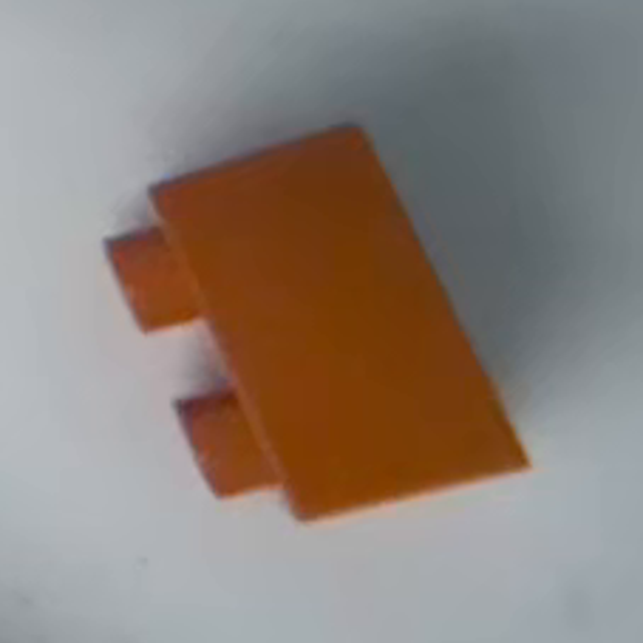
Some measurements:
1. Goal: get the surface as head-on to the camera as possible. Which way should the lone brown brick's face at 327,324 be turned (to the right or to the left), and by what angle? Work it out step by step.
Normal (right, down, forward): x=0.10, y=-0.07, z=-0.99
Result: Turn it to the left by 6°.
